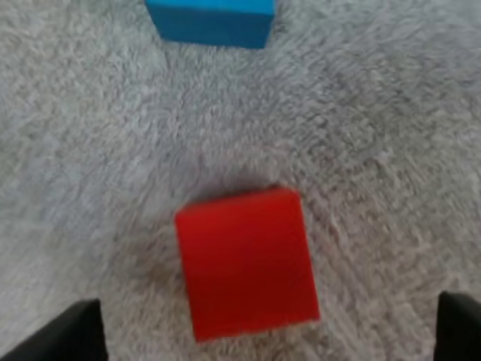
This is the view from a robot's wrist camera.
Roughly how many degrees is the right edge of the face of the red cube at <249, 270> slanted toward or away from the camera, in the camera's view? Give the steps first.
Normal (right, down, forward): (0.02, 0.00, -1.00)
Result: away by 2 deg
